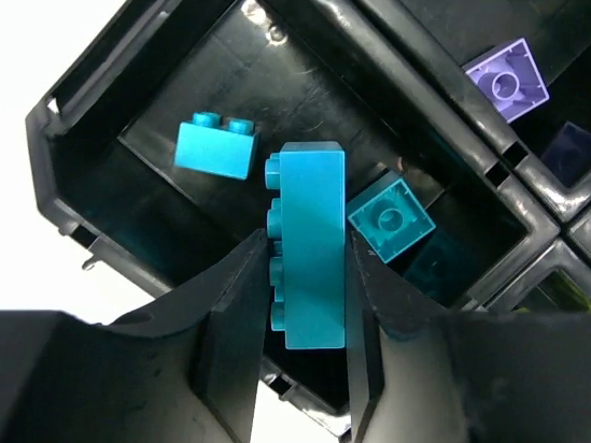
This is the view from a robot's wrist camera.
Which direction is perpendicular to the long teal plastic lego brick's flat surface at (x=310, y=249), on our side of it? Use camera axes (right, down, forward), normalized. x=-0.01, y=0.23, z=-0.97
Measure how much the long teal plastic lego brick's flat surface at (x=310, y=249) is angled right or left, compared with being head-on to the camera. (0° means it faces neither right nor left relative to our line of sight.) 2° right
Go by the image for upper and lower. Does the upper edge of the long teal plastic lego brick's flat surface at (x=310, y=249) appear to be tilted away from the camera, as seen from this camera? no
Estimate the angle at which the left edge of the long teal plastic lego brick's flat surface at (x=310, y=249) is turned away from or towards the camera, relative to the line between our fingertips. 3° towards
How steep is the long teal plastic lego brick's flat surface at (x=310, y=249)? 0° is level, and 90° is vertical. 2°
